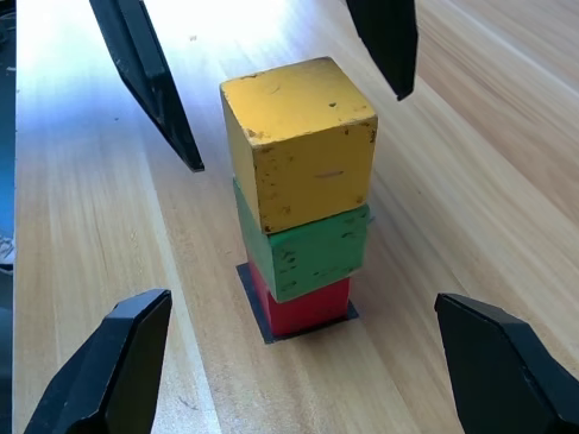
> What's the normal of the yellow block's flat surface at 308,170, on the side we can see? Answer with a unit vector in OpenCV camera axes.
(0.30, 0.56, -0.77)
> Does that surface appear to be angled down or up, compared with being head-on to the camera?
Down.
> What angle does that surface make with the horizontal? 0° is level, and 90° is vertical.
83°.
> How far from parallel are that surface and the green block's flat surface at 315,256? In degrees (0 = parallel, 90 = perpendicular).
8°.
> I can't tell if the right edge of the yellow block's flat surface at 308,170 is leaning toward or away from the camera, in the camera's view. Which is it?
Away.
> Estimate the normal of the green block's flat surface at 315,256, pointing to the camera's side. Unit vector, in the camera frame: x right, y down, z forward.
(0.38, 0.63, -0.68)
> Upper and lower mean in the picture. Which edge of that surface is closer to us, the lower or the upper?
Upper.
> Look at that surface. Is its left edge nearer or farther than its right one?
Nearer.
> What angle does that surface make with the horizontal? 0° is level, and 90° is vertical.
90°.
